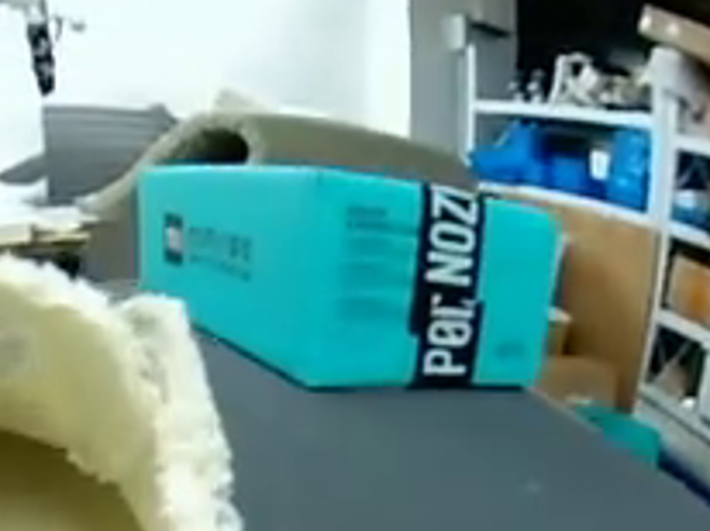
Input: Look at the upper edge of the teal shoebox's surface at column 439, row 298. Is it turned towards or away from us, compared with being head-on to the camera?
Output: towards
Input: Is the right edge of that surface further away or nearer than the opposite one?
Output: further away
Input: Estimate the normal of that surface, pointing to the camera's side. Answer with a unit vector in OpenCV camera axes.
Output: (0.55, 0.15, -0.82)
